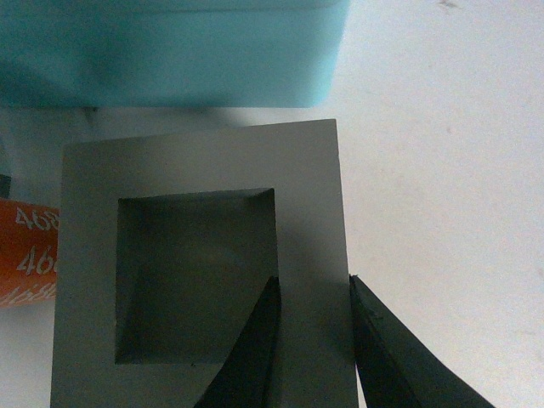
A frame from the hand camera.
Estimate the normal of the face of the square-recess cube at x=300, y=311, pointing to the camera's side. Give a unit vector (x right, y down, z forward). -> (-0.11, -0.18, -0.98)
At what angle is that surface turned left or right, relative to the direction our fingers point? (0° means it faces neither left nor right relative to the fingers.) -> Left by 9°
